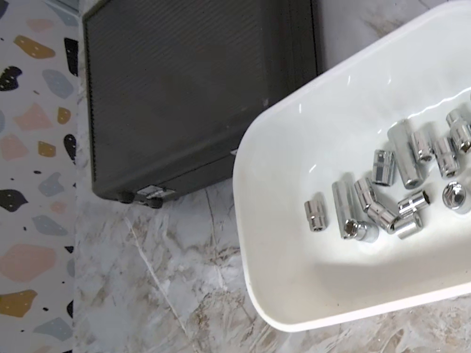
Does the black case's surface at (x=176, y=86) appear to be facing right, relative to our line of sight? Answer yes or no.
No
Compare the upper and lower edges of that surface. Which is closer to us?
The lower edge
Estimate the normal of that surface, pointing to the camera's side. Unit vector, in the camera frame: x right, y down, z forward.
[-0.81, -0.20, -0.55]
